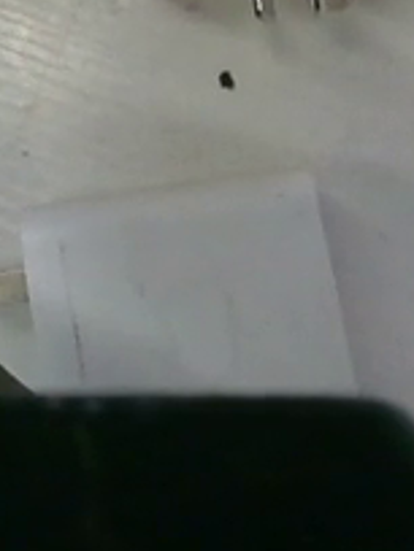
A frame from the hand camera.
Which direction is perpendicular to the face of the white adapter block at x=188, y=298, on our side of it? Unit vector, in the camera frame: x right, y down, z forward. (0.04, 0.01, -1.00)
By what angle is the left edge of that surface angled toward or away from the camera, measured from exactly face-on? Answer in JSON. {"direction": "toward", "degrees": 1}
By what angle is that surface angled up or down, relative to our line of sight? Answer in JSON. {"direction": "down", "degrees": 2}
